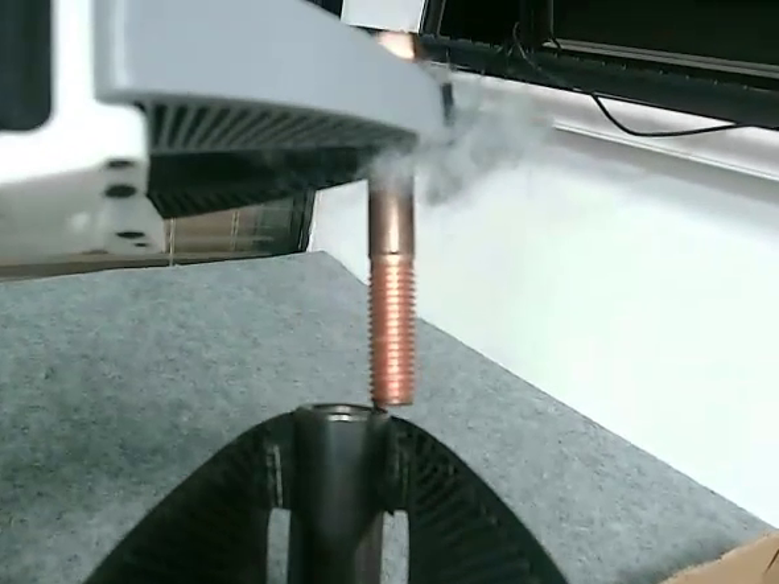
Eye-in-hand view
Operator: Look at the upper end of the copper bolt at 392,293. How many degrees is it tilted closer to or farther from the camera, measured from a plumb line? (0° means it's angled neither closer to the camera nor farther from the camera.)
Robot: farther by 23°
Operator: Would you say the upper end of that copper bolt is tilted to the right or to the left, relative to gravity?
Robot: left
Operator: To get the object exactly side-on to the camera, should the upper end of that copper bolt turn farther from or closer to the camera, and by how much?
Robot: turn it closer to the camera by 1°
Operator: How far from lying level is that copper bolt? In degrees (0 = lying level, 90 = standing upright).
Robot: 65°
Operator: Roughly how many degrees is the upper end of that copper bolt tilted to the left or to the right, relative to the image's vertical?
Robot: right by 1°
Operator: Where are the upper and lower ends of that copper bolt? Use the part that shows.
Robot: 394,177 and 391,407
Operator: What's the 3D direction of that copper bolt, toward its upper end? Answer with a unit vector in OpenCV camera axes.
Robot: (0.01, -1.00, 0.03)
